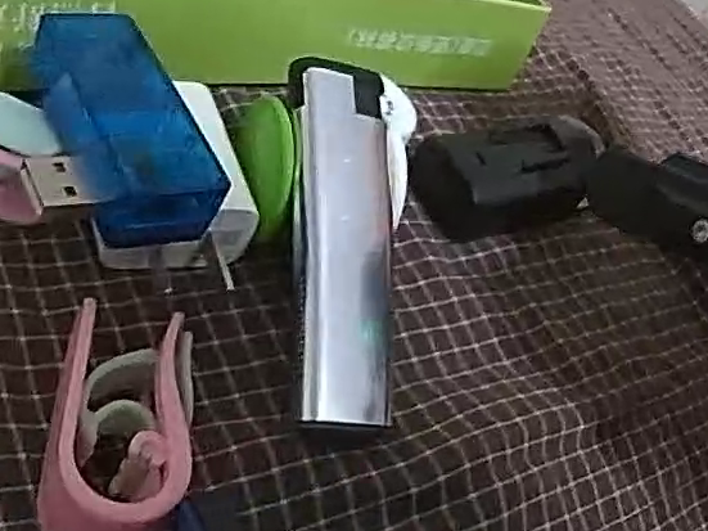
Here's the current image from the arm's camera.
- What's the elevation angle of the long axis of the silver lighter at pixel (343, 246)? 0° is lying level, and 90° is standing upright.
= 23°.
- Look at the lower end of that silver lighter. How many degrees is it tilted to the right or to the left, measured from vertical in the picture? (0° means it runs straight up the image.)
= Right by 1°.
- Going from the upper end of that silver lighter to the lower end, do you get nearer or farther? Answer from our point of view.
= Nearer.
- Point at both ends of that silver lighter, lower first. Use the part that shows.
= (339, 433) and (334, 59)
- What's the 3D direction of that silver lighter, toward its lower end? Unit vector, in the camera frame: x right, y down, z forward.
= (0.00, 0.96, -0.29)
